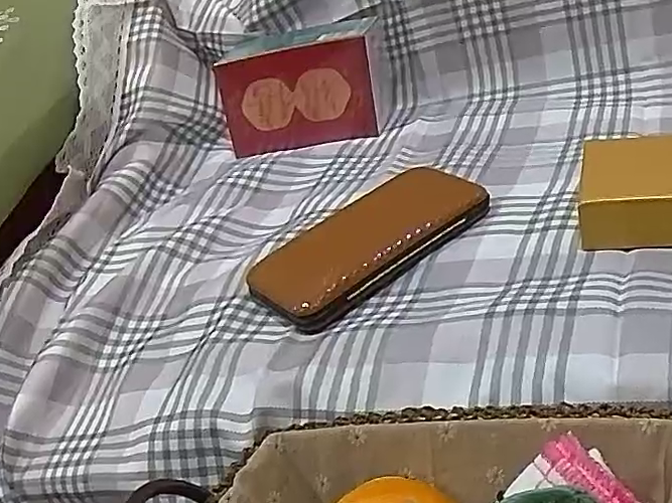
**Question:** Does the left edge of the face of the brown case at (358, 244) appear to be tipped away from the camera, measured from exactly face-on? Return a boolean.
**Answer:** True

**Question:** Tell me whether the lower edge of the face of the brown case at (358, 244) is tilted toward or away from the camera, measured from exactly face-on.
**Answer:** Toward.

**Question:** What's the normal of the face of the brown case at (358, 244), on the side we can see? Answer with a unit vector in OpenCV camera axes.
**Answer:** [-0.28, -0.81, -0.52]

